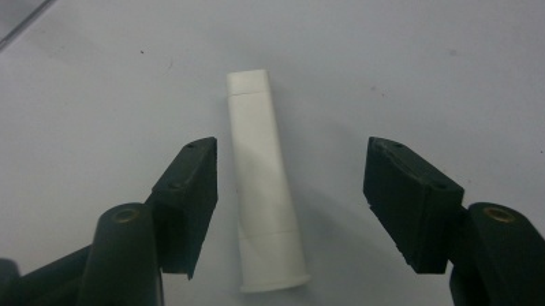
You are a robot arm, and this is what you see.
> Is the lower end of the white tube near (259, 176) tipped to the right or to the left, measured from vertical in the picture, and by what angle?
Right by 7 degrees
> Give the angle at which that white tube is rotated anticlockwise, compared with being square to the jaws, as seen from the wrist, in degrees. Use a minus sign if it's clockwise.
9
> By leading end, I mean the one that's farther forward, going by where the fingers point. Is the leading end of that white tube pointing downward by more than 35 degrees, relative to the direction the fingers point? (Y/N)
N
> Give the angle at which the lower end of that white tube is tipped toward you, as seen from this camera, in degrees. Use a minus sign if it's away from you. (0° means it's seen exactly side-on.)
16
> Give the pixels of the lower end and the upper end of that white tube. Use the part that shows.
(272, 290) and (247, 71)
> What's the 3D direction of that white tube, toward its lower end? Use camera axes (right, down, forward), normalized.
(0.13, 0.94, -0.31)
